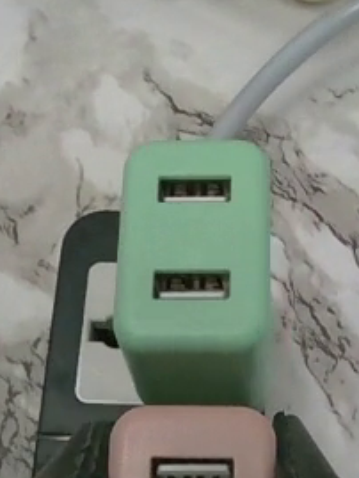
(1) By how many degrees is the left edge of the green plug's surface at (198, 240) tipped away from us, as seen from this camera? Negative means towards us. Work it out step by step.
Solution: Normal (right, down, forward): [-0.09, -0.42, -0.90]
Result: 4
